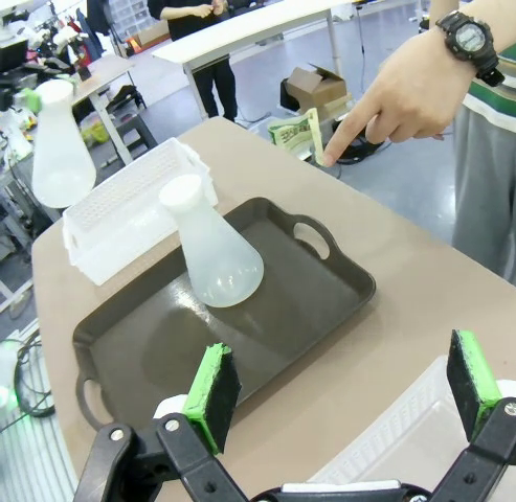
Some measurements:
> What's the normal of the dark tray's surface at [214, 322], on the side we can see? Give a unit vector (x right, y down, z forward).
(-0.31, -0.66, -0.68)
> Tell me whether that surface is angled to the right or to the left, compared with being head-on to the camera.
left
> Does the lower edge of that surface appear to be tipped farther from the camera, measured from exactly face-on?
no
